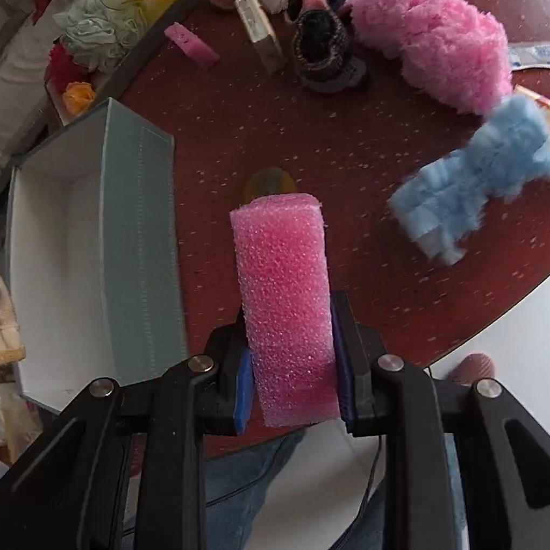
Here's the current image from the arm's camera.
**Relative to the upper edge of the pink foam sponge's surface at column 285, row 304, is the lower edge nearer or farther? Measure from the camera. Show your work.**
Normal (right, down, forward): [-0.07, 0.19, -0.98]
Result: farther

